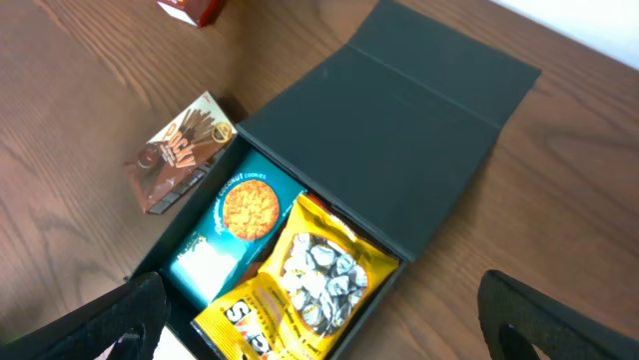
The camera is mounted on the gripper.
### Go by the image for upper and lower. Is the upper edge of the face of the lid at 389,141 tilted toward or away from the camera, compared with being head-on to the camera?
away

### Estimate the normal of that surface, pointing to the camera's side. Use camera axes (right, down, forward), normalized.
(0.07, -0.53, -0.85)

